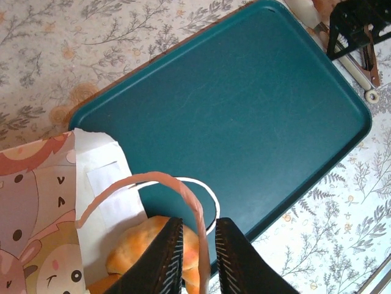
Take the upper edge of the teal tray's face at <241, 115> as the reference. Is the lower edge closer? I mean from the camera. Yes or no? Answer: Yes.
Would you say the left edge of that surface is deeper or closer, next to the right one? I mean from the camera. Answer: Closer.
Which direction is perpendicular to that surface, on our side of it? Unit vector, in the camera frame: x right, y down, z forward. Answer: (0.14, -0.18, -0.97)
